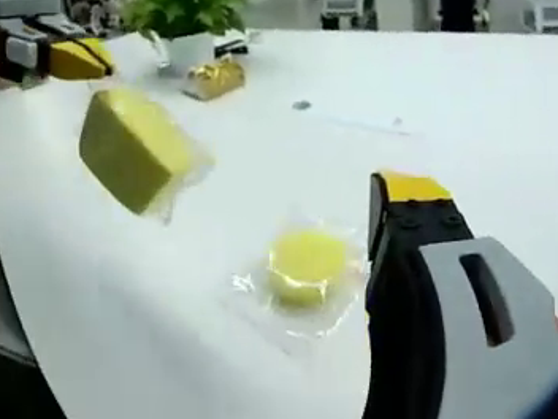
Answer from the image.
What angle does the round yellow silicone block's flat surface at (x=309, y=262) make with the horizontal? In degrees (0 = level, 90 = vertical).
6 degrees
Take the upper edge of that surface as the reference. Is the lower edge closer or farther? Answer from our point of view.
closer
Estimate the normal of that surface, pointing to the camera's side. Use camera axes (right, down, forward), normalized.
x=-0.12, y=-0.67, z=-0.73
